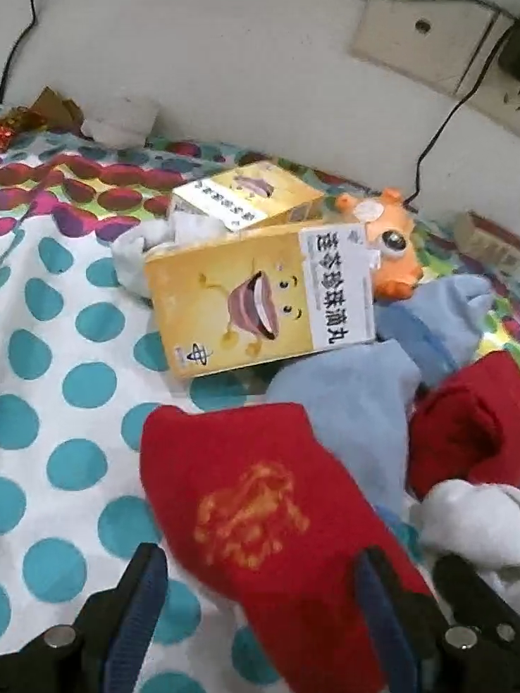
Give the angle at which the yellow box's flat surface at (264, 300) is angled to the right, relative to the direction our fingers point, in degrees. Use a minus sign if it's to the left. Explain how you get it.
Normal (right, down, forward): x=0.13, y=0.34, z=-0.93
Fingers: x=-0.01, y=-0.06, z=1.00
Result: 7
